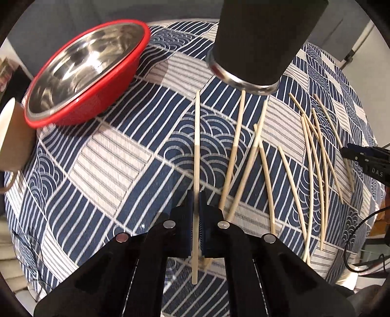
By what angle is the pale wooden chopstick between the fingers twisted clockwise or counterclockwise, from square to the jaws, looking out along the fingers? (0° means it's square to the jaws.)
clockwise by 1°

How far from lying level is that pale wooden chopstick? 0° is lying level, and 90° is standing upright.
1°

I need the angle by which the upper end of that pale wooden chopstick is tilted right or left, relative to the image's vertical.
right by 1°

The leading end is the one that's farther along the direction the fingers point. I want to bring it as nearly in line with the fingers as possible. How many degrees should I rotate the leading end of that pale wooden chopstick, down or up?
turn it down by 57°

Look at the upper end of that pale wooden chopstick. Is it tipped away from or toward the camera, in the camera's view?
away

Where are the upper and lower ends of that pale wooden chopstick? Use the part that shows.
(197, 91) and (194, 284)

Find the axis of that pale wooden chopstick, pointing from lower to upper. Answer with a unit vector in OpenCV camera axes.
(0.02, -0.95, 0.31)

